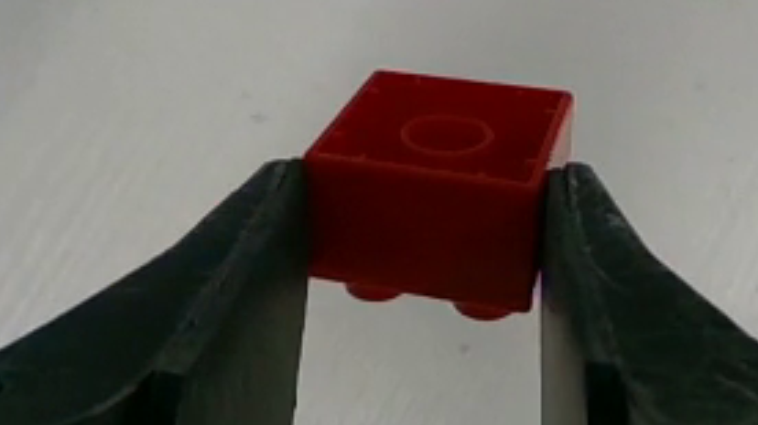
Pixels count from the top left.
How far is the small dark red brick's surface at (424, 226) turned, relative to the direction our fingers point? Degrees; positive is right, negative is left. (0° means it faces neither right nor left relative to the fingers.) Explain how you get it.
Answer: Normal (right, down, forward): (-0.26, 0.49, -0.83)
Fingers: (0.04, -0.85, 0.53)
Result: -13
